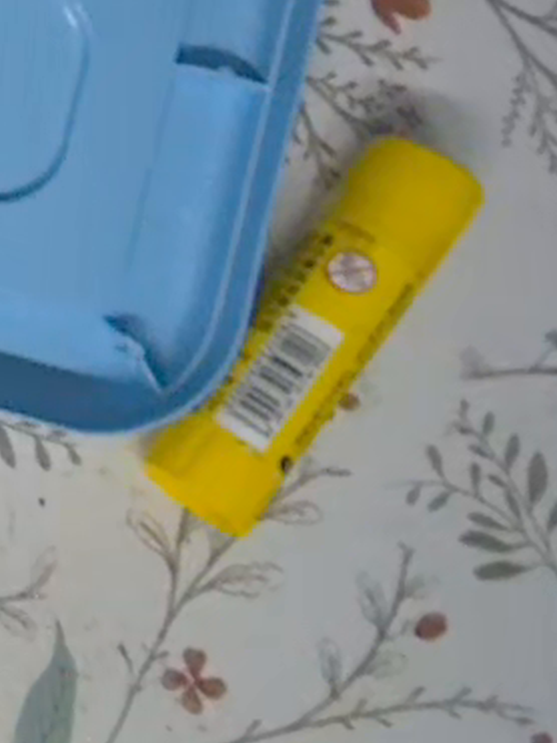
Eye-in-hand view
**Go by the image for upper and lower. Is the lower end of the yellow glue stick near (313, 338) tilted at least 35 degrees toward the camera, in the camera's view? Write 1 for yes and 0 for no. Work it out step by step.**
Ends: lower (193, 513); upper (439, 154)
Axis, upper to lower (right, down, forward): (-0.52, 0.82, -0.25)
Result: 0

